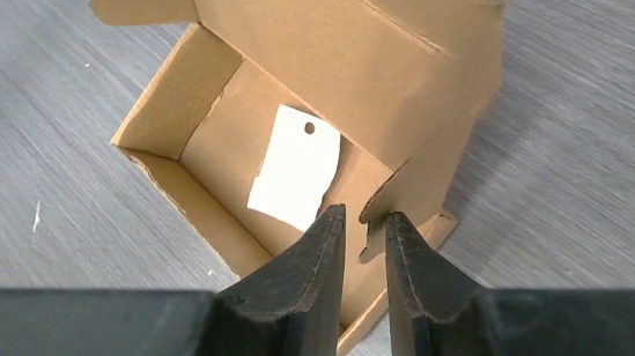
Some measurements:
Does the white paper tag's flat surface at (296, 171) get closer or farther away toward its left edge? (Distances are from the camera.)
Farther away.

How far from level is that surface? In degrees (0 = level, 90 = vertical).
3 deg.

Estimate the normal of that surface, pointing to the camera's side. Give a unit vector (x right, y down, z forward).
(-0.43, -0.07, -0.90)

